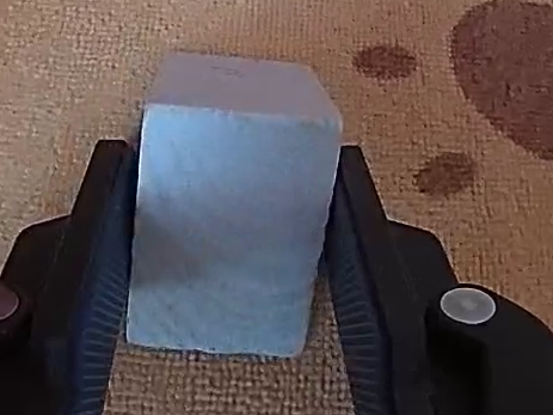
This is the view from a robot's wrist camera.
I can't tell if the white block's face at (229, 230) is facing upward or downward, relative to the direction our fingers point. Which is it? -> Up.
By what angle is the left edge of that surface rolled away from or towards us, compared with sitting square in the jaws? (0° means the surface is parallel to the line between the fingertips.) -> 0 deg.
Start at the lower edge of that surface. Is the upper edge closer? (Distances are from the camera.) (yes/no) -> Yes.
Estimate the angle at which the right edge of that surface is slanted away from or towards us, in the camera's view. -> 1 deg away.
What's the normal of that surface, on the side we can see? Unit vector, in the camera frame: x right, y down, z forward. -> [0.08, 0.37, -0.92]
